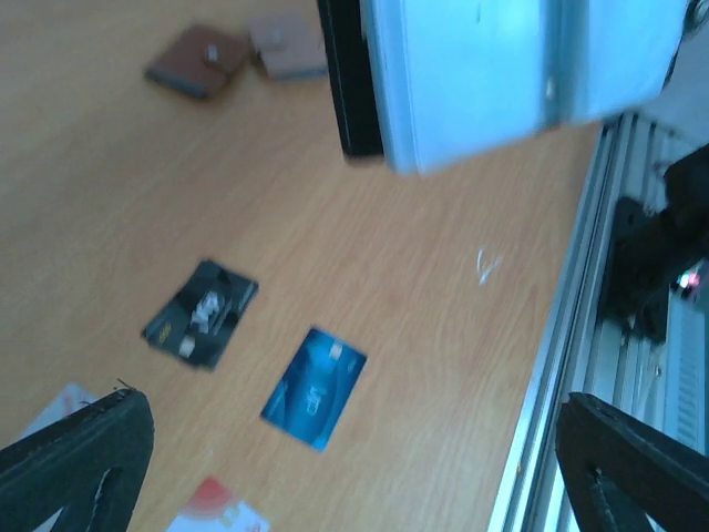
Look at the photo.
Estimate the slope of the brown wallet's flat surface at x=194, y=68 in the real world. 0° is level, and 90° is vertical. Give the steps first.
Normal (right, down, forward): x=0.22, y=-0.48, z=-0.85
Up: x=0.23, y=-0.50, z=-0.83
Result: 2°
